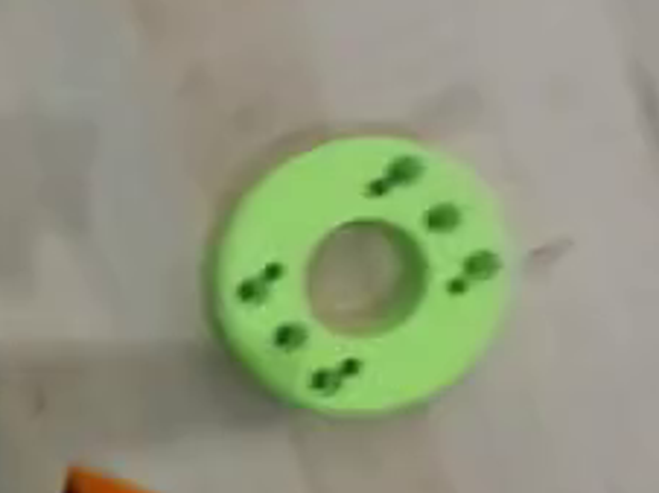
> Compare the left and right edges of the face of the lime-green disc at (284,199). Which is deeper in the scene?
Right.
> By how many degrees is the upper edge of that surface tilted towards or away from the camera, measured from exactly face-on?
Away by 8 degrees.
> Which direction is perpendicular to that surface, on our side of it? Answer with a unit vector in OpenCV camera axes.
[0.33, -0.08, -0.94]
